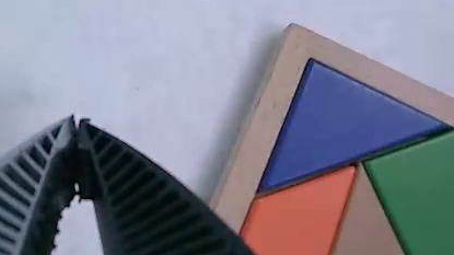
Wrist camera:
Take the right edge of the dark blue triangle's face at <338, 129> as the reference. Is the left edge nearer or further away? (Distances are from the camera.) Nearer.
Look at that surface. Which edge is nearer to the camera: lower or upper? Lower.
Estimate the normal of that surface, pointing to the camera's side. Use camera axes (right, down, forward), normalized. x=0.24, y=-0.14, z=-0.96
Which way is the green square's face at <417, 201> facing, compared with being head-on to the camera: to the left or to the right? Right.
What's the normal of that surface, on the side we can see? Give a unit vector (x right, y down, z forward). x=0.26, y=-0.04, z=-0.96
